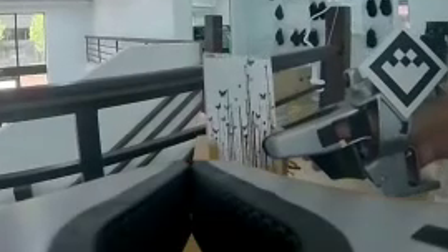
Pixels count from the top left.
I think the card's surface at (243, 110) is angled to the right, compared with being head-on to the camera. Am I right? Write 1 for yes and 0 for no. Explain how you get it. Normal (right, down, forward): x=0.46, y=0.13, z=-0.88
Result: 1
